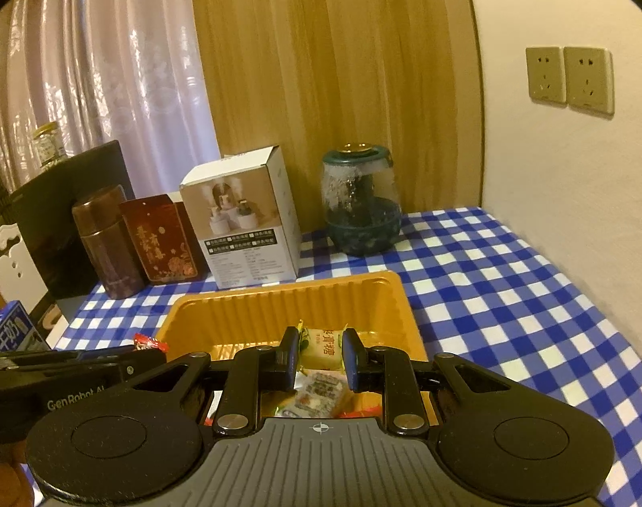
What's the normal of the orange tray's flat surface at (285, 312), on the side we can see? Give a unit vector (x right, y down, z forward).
[-0.06, 0.27, -0.96]
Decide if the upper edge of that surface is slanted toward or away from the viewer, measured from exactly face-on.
Toward
